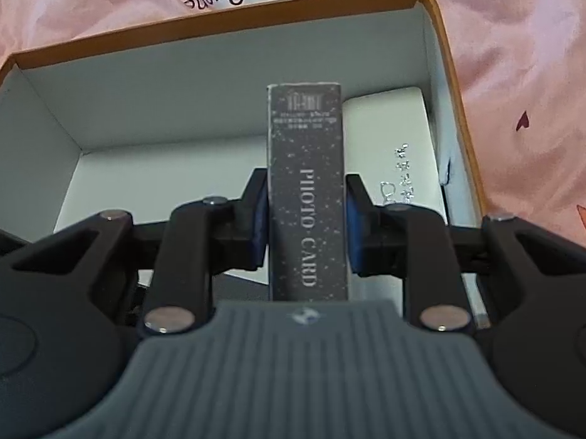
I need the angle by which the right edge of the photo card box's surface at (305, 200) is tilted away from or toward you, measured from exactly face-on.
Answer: 2 deg toward.
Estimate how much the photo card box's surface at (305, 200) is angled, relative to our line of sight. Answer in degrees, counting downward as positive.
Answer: -8
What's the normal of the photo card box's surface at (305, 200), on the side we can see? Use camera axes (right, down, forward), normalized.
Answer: (-0.05, -0.09, -0.99)
